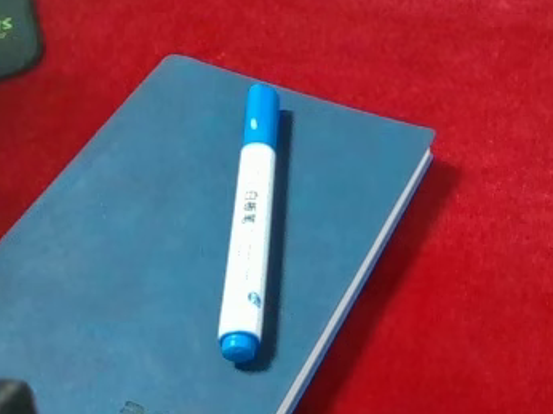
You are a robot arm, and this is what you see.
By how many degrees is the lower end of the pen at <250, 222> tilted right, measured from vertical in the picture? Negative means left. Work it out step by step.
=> Ends: lower <236, 362>; upper <264, 84>
Result: -6
